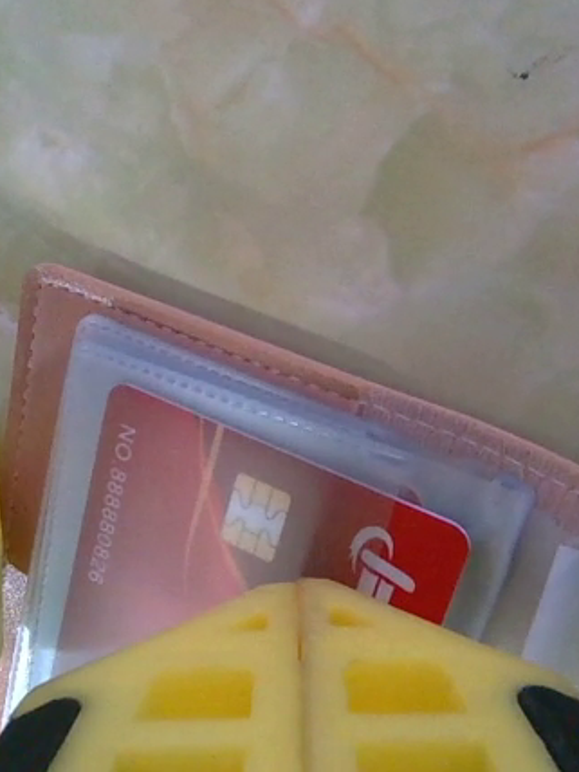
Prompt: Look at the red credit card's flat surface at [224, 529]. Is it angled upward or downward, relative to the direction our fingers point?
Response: up

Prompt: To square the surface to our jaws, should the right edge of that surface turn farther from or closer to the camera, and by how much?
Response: turn it 24° farther from the camera

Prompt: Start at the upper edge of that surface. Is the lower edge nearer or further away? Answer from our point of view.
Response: further away

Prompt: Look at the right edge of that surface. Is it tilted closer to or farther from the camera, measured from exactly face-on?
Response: closer

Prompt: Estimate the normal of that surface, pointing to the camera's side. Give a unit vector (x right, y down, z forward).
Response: [-0.40, 0.15, -0.90]

